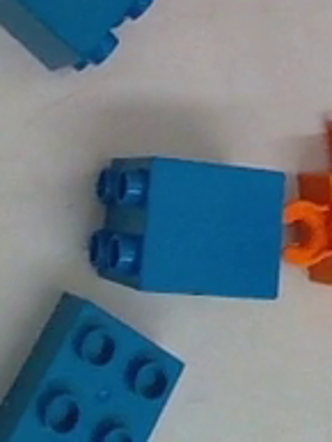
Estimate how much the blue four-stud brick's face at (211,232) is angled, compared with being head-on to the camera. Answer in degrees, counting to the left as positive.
-25
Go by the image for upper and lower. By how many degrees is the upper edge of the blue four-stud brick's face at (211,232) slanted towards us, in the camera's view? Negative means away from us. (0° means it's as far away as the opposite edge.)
5
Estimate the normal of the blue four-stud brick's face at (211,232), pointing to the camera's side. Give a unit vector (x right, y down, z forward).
x=0.38, y=0.07, z=-0.92
